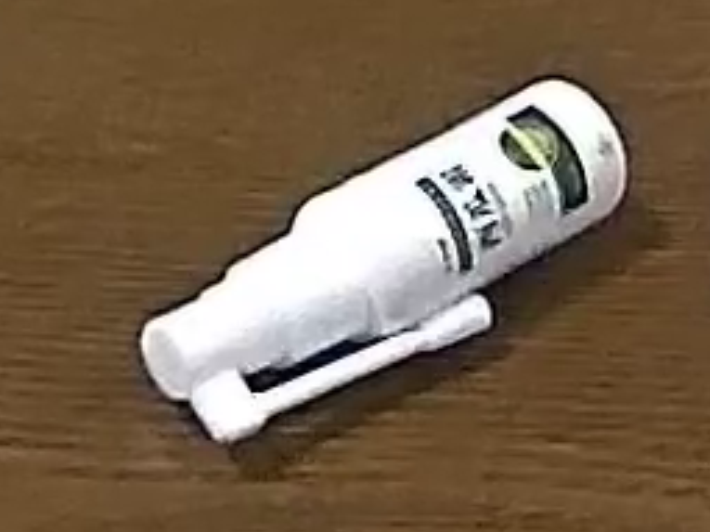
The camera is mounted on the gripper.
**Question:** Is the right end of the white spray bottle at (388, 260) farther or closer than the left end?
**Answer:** farther

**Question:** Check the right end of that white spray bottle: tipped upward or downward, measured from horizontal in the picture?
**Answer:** upward

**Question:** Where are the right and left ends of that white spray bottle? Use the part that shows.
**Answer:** (612, 114) and (161, 399)

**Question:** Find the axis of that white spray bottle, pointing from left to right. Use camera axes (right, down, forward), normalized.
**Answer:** (0.77, -0.49, 0.41)

